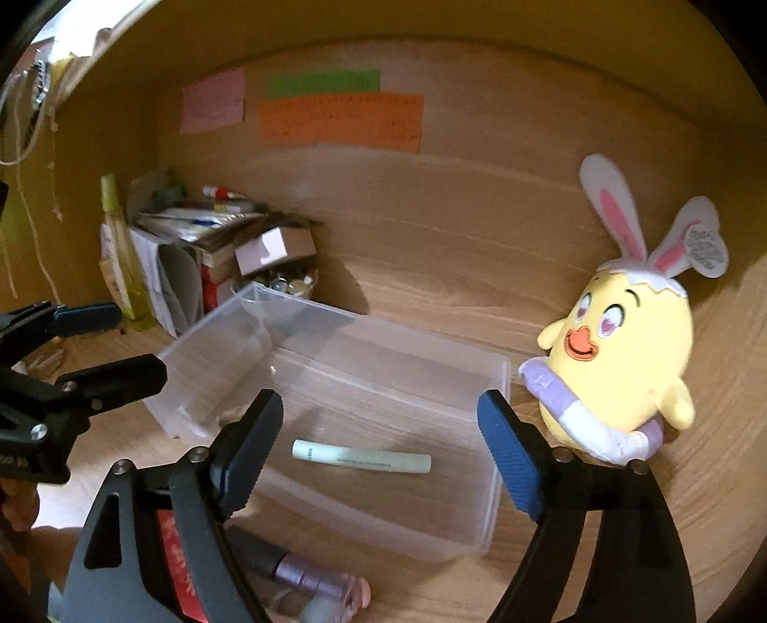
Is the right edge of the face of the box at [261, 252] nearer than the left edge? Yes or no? Yes
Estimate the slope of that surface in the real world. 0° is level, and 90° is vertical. 73°
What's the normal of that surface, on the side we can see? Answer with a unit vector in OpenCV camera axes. x=-0.24, y=0.25, z=-0.94
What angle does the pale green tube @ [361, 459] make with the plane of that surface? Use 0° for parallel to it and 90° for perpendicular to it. 14°
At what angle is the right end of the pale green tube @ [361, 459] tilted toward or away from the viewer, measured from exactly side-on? 1° away
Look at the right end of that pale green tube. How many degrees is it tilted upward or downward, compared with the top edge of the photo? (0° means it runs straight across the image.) 6° down
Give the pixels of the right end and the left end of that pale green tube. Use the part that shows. [430, 464] and [292, 449]
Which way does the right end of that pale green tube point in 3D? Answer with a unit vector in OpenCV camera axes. x=0.99, y=0.11, z=0.03
